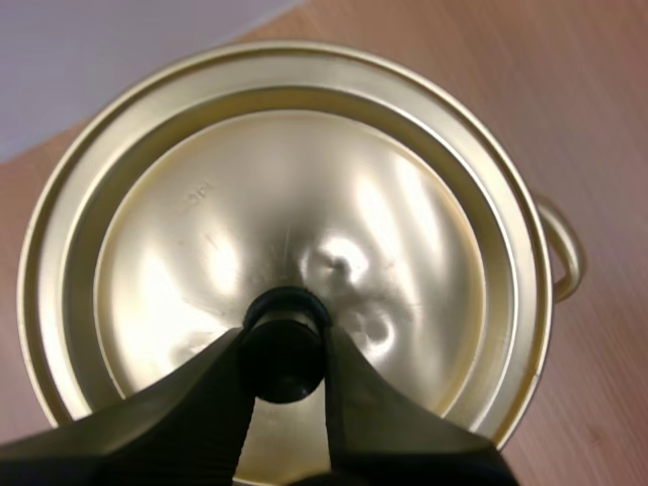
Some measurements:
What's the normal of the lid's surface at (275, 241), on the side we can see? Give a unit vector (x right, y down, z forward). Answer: x=-0.02, y=0.04, z=-1.00
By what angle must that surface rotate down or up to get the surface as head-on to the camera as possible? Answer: Turn it 2° up.
